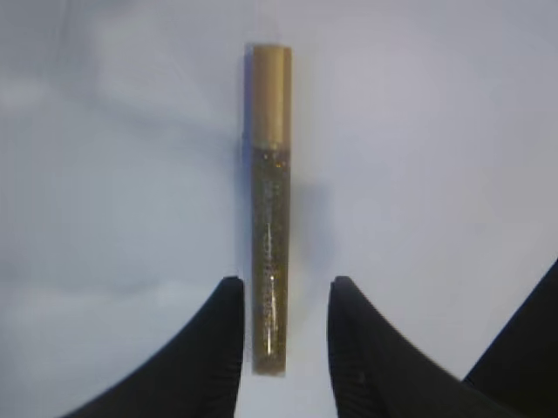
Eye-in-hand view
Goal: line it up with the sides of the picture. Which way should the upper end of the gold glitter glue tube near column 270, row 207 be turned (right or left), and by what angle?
0°
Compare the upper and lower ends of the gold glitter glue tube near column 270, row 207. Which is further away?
lower
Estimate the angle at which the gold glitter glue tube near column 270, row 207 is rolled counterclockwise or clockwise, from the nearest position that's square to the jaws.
0°
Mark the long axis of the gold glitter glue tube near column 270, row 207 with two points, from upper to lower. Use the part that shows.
column 271, row 45 and column 270, row 374
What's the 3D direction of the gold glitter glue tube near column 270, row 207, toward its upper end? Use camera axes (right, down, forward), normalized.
[0.01, -0.93, -0.36]
